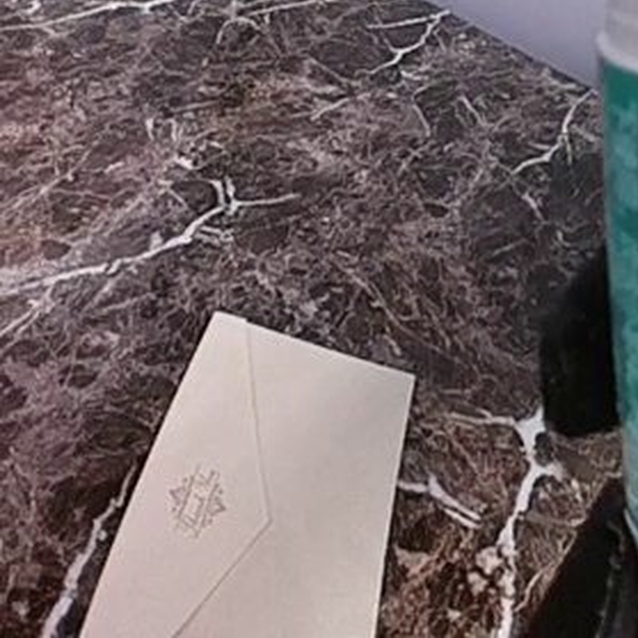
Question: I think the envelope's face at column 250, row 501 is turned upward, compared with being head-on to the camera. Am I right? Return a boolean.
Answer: true

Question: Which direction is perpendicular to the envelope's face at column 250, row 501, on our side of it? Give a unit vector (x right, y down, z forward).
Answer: (0.13, -0.69, -0.71)

